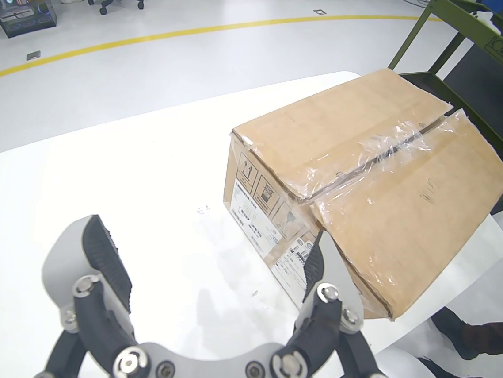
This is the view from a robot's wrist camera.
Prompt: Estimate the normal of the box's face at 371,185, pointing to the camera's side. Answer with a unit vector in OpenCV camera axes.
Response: x=0.17, y=-0.55, z=-0.82

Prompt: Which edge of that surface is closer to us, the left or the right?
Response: Left.

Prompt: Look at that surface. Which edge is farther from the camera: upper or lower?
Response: Upper.

